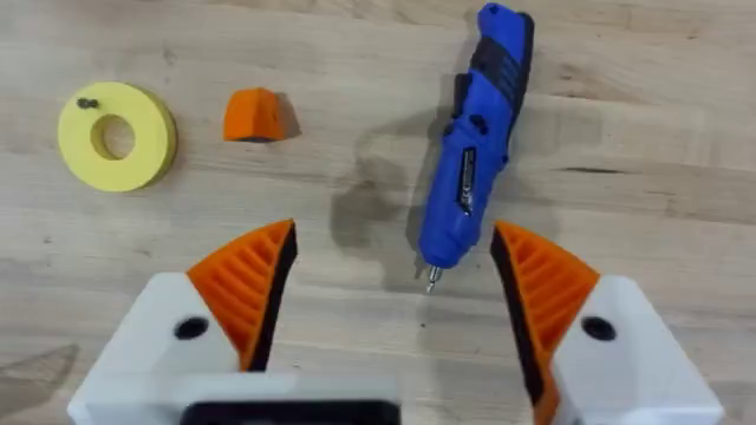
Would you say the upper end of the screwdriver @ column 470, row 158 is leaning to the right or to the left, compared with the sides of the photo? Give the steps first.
Ends: upper column 516, row 8; lower column 429, row 293
Result: Right
